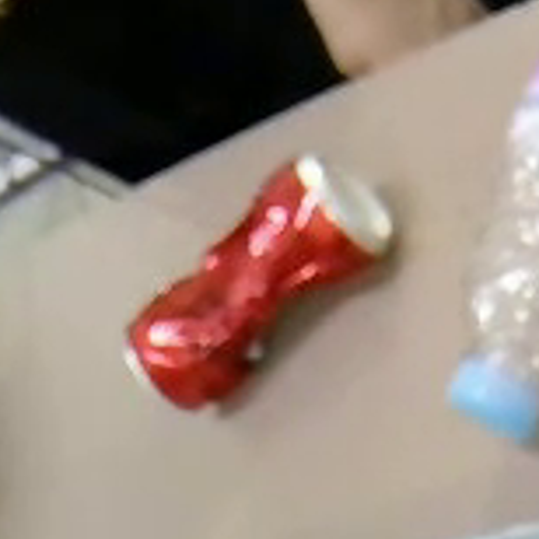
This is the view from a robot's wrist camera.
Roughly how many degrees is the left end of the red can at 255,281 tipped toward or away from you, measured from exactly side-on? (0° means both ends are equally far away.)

23 degrees away

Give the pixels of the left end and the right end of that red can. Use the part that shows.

150,385 and 359,177

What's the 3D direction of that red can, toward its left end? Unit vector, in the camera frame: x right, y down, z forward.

x=-0.66, y=0.66, z=0.37

